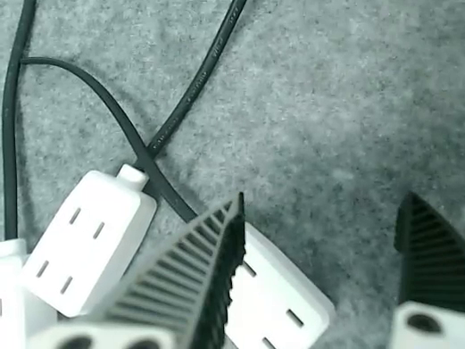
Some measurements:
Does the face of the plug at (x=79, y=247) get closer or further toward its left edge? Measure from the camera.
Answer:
Further.
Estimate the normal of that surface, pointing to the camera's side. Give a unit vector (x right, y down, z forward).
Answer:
[-0.21, -0.21, -0.95]
